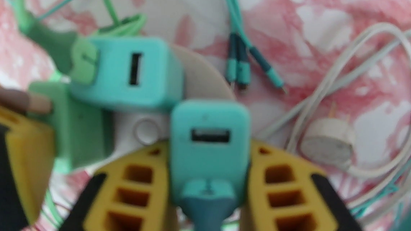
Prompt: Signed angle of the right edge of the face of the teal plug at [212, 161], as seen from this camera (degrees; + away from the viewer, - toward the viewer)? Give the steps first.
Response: Normal (right, down, forward): [-0.04, 0.07, -1.00]
Result: 0

